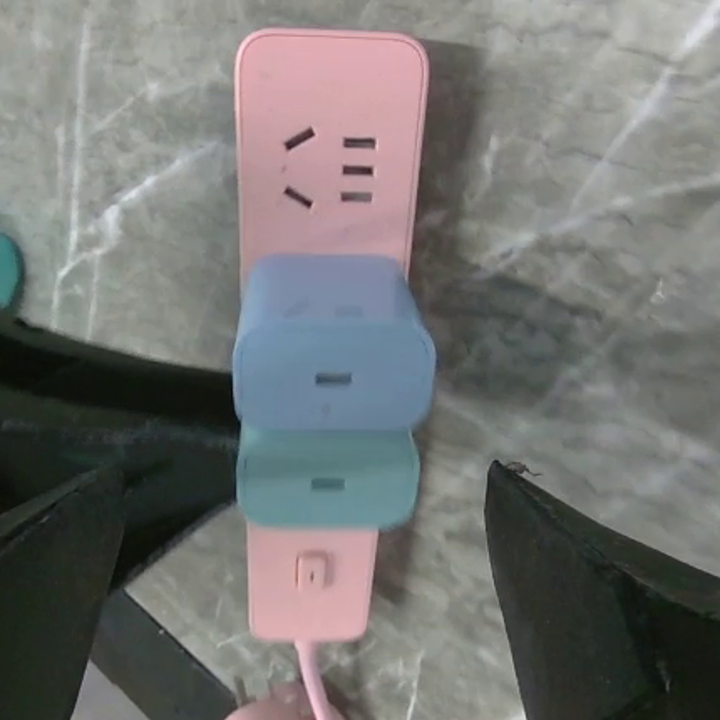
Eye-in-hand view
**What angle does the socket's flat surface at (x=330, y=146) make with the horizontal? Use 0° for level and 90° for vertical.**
40°

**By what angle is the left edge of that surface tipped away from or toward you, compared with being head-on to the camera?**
1° toward

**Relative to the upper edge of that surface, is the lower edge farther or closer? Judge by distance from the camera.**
farther

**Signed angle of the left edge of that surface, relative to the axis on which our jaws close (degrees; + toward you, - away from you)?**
1

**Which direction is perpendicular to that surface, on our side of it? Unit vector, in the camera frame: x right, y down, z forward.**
(0.06, 0.48, -0.88)

